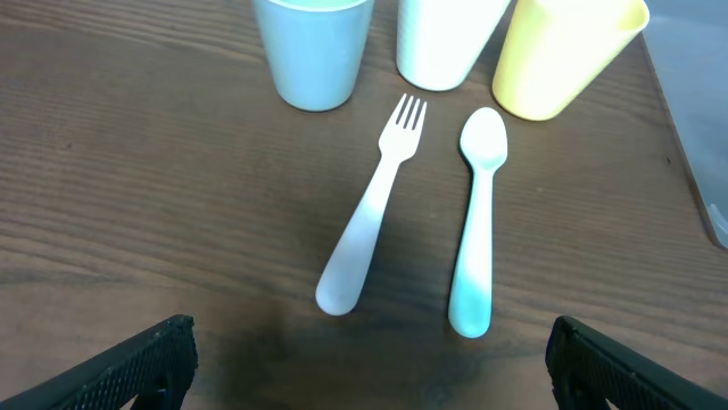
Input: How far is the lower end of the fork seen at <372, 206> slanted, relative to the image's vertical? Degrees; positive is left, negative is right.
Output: 22
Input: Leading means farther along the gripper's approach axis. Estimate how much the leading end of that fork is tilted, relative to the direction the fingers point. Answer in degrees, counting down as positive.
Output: -30
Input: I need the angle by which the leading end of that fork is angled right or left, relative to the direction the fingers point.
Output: 21° right
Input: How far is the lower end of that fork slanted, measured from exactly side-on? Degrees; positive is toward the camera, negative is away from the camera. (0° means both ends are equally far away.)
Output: 36
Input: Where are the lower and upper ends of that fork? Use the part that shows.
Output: <329, 314> and <416, 98>
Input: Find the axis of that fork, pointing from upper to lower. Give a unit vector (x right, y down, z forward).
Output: (-0.33, 0.78, -0.53)
